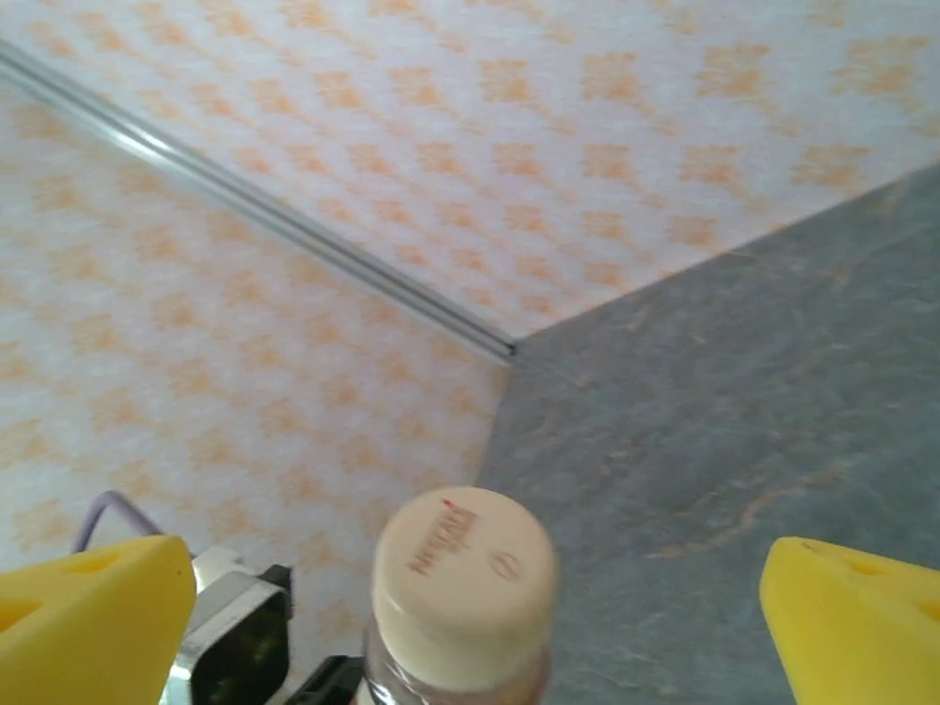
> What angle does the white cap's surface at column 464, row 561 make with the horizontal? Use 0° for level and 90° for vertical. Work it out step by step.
Normal (right, down, forward): (0.02, -0.76, -0.65)
Up: (-0.82, -0.45, -0.35)
Result: 56°
